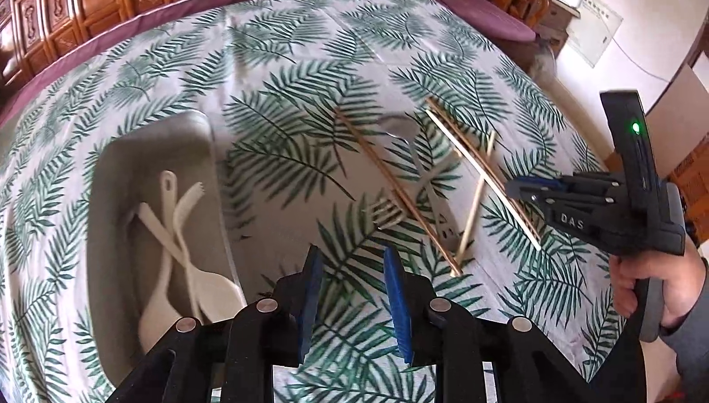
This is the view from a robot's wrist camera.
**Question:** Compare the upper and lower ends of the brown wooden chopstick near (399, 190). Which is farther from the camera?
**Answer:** The upper end.

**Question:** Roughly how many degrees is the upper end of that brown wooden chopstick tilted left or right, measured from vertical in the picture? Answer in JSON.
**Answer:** {"direction": "left", "degrees": 37}

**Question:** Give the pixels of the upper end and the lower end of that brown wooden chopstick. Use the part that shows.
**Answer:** (335, 108) and (461, 275)

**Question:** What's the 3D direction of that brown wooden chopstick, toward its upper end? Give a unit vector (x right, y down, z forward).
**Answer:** x=-0.51, y=-0.78, z=0.37

